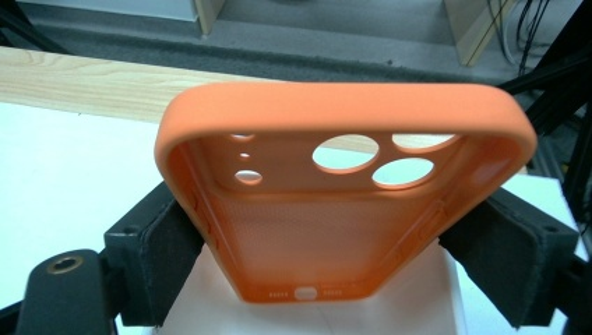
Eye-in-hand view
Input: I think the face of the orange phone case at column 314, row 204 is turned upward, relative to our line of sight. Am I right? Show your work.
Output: Normal (right, down, forward): [0.03, 0.80, -0.60]
Result: No.
